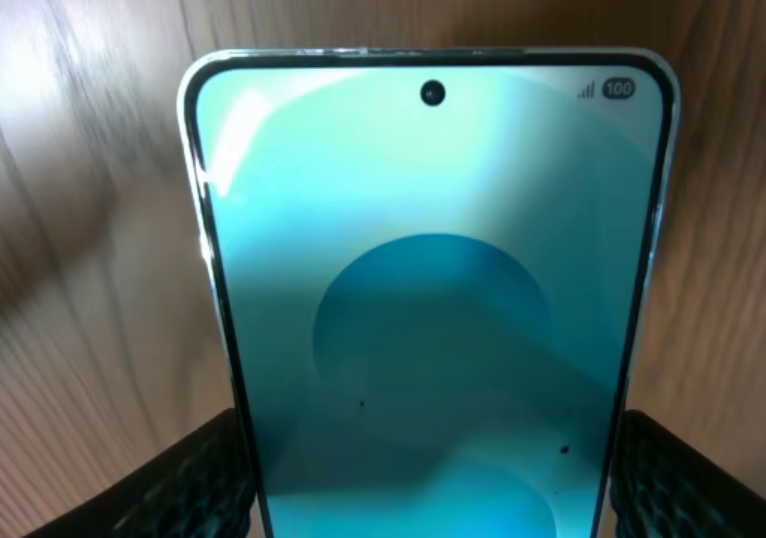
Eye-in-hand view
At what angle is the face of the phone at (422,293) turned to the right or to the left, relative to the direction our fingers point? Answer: 2° right
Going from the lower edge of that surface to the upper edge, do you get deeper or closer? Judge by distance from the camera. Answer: closer
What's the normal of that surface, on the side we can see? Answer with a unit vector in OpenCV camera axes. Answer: x=-0.04, y=0.35, z=-0.93
